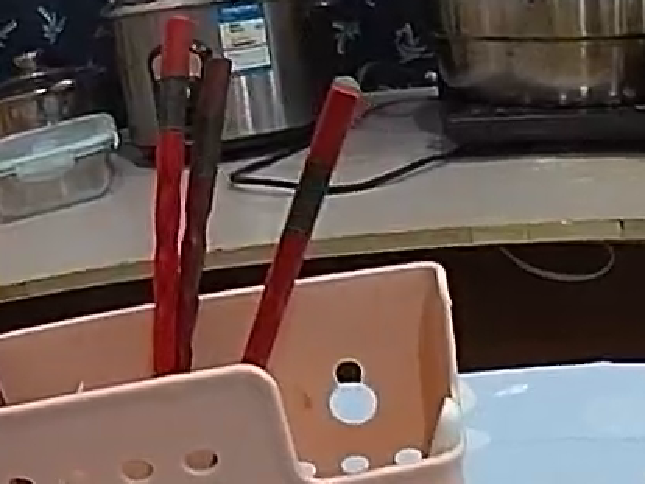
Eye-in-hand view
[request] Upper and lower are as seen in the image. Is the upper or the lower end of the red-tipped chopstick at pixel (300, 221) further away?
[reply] Lower.
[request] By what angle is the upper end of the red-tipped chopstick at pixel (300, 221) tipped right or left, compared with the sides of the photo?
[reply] 18 degrees right.
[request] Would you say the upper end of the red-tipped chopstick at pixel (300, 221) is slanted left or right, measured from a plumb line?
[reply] Right.
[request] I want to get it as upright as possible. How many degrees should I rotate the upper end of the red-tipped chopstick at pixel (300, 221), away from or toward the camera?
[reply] Turn it 4 degrees away from the camera.
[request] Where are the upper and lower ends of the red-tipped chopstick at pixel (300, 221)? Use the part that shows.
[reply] (349, 78) and (254, 365)
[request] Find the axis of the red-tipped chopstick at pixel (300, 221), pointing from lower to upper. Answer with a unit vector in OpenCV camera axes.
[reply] [0.30, -0.90, -0.32]
